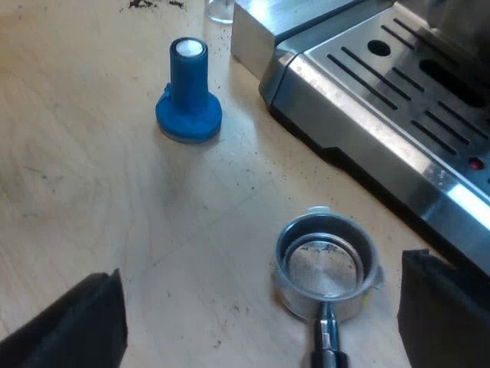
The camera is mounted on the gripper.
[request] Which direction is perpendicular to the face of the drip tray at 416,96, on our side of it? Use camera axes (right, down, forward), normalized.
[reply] x=0.10, y=-0.56, z=-0.82
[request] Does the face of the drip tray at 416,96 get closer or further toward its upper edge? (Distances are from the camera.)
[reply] Further.
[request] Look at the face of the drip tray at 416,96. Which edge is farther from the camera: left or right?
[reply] The right edge.
